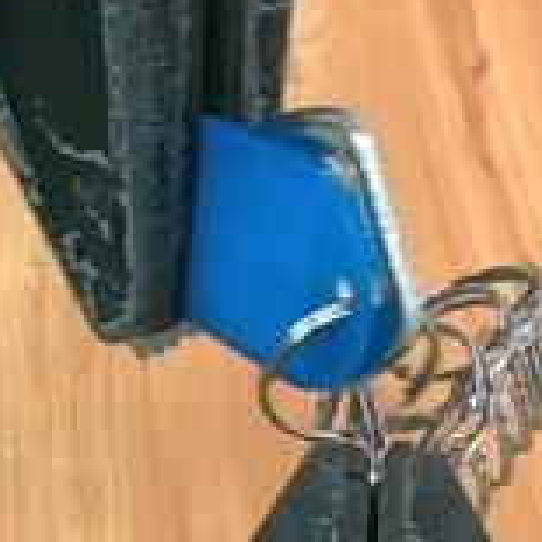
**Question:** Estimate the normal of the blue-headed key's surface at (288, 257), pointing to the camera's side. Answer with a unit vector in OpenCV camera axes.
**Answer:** (-0.77, 0.17, -0.61)

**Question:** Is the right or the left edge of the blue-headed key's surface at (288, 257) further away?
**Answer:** The left edge

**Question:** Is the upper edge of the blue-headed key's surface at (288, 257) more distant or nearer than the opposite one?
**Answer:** Nearer

